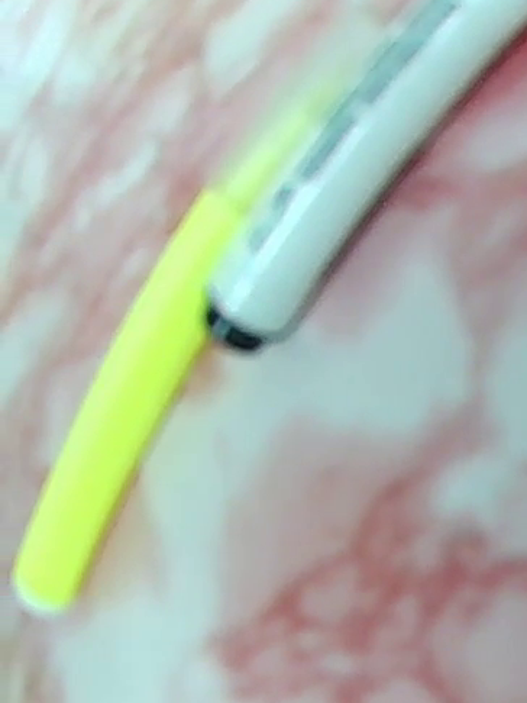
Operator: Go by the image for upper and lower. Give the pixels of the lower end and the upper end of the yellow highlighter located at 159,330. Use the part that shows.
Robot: 46,616 and 321,67
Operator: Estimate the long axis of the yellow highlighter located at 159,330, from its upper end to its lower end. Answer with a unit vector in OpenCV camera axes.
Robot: [-0.47, 0.76, 0.45]
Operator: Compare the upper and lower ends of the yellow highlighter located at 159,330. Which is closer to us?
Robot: the upper end
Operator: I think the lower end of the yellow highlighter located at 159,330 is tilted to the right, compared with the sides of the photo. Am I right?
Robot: no
